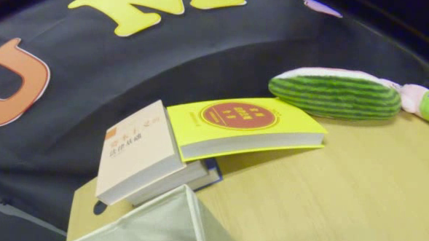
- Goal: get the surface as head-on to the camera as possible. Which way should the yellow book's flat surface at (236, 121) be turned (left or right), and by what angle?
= 0°
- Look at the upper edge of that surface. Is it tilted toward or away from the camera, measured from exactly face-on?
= away from the camera
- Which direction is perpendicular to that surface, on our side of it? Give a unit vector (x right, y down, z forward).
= x=-0.07, y=-0.88, z=-0.48
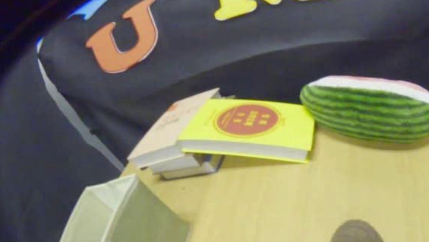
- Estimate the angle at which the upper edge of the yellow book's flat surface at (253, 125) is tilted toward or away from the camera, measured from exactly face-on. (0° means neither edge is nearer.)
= away from the camera by 54°
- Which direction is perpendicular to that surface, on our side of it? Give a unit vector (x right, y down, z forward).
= x=-0.14, y=-0.82, z=-0.56
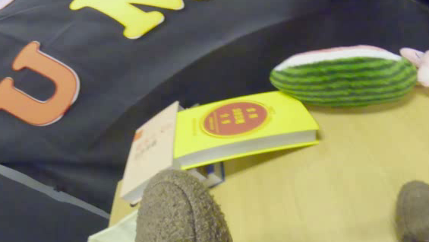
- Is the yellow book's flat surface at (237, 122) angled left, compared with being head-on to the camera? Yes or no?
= yes
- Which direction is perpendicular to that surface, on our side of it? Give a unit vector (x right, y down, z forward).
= x=-0.30, y=-0.79, z=-0.54
